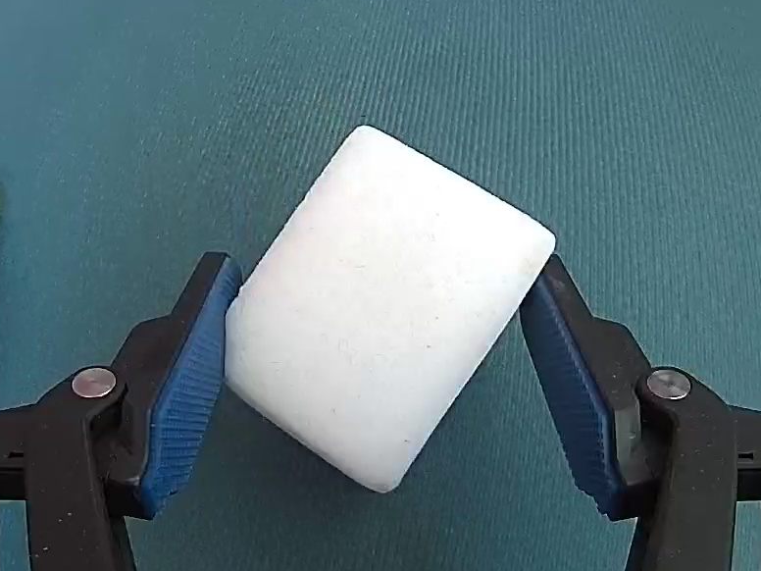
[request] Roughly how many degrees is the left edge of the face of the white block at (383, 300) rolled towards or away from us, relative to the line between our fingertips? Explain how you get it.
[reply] Normal (right, down, forward): x=-0.12, y=-0.26, z=-0.96
Line between the fingertips: x=1.00, y=0.00, z=0.01
Result: 7° away from us
